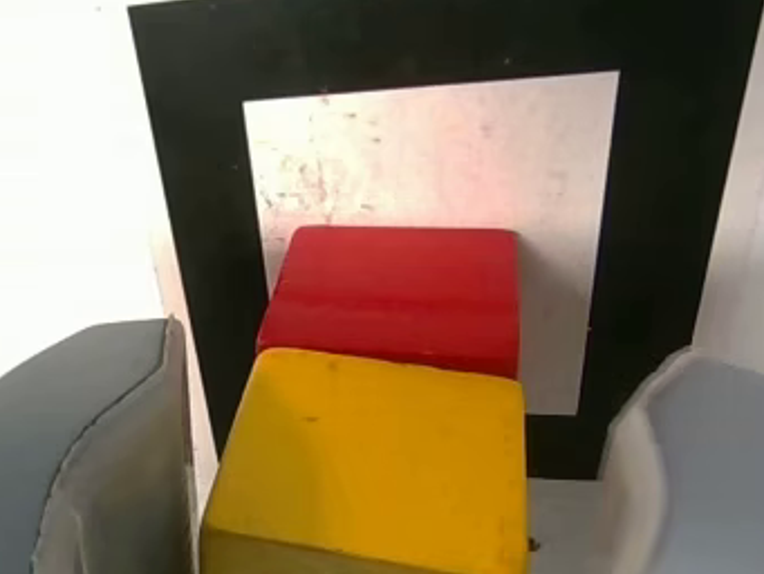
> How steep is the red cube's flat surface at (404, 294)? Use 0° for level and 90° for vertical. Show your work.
Normal (right, down, forward): x=0.04, y=-0.85, z=-0.53
Up: x=-0.08, y=0.52, z=-0.85
Result: 90 degrees
